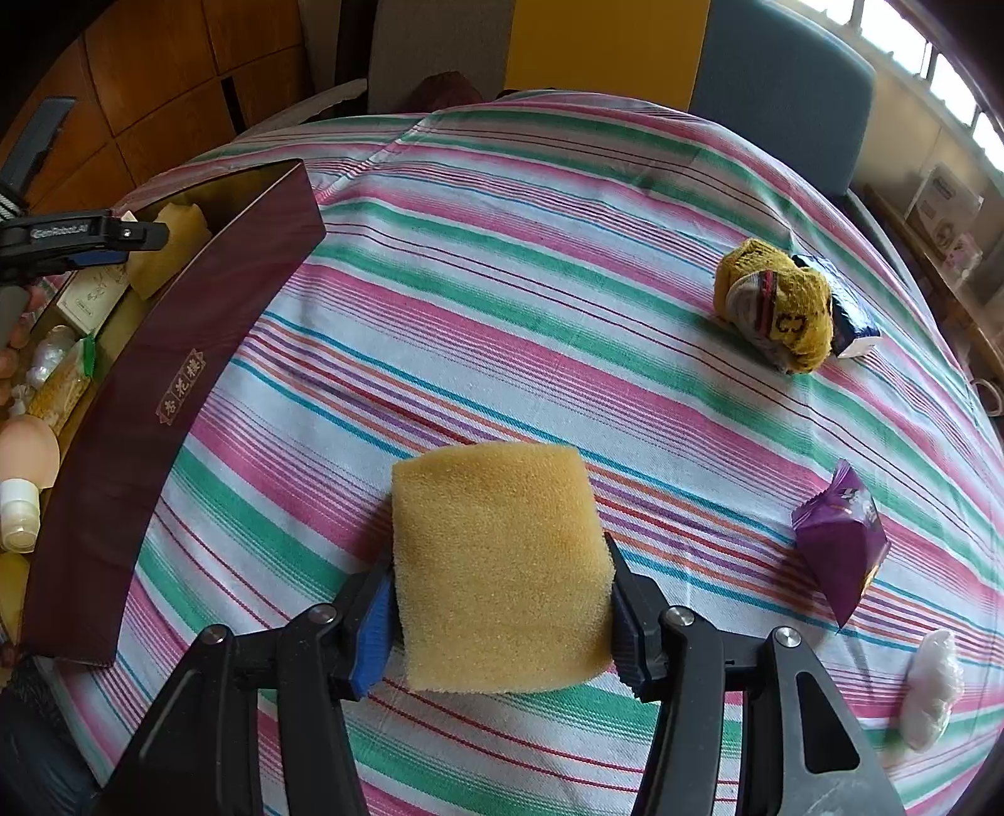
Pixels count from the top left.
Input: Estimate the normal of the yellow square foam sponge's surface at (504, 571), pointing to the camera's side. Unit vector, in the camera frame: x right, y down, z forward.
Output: [-0.04, -0.54, -0.84]
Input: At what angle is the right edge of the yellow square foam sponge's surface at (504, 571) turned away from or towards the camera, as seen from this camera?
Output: Towards by 2 degrees
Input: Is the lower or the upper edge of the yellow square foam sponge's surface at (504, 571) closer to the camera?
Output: Lower
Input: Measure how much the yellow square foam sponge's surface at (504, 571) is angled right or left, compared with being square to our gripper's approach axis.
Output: Left by 4 degrees
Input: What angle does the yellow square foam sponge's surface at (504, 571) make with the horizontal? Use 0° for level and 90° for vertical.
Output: 6 degrees
